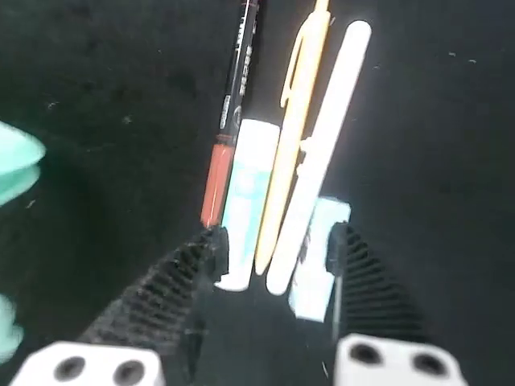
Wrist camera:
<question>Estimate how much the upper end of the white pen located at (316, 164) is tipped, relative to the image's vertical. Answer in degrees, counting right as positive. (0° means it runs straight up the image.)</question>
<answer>18</answer>
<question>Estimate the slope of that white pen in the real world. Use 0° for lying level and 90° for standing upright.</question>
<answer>2°.</answer>
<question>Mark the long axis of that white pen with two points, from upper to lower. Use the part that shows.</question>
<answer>(364, 21) and (273, 293)</answer>
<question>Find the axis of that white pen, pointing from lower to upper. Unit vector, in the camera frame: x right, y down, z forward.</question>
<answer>x=0.31, y=-0.95, z=-0.06</answer>
